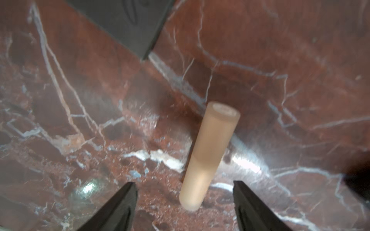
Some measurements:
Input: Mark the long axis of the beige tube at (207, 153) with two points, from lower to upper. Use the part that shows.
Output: (185, 208) and (227, 105)
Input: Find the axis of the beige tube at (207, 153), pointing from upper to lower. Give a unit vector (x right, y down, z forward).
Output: [-0.26, 0.88, 0.39]
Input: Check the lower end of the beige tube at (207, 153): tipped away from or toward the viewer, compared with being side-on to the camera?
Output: Away
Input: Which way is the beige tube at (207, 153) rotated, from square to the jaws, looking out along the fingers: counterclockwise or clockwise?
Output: CW
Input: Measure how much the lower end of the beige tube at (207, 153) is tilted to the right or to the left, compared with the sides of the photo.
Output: 22 degrees left
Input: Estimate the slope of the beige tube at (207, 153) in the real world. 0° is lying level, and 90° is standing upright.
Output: 0 degrees
